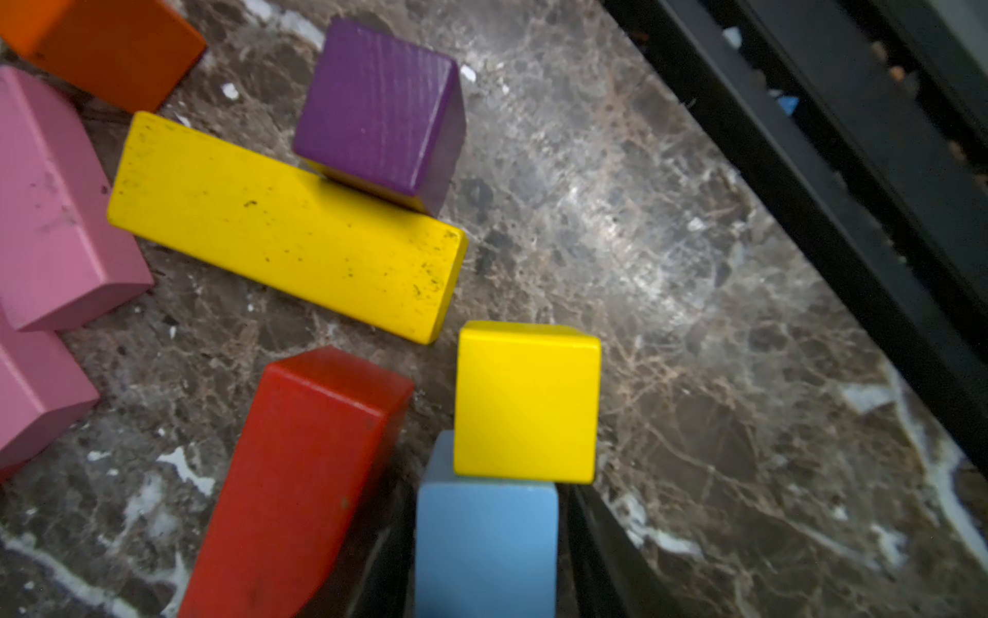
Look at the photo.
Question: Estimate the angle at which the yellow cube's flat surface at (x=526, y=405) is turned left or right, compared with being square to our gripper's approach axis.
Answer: Left by 1 degree

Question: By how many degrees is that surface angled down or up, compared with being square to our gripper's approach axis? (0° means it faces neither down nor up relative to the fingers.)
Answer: Up by 26 degrees

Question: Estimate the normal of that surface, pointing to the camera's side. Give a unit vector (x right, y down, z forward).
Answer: x=0.00, y=0.04, z=-1.00

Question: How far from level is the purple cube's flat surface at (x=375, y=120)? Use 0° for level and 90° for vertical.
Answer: 0 degrees

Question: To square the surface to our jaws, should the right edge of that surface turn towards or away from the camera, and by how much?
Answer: Turn it away from the camera by 1 degree

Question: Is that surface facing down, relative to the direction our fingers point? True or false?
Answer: False

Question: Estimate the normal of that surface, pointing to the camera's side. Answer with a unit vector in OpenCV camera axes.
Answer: x=0.00, y=0.04, z=-1.00

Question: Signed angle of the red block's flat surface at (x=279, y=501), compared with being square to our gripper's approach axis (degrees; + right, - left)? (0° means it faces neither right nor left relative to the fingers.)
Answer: -1

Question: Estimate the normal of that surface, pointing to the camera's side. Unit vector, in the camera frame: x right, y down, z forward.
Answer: x=0.00, y=0.04, z=-1.00

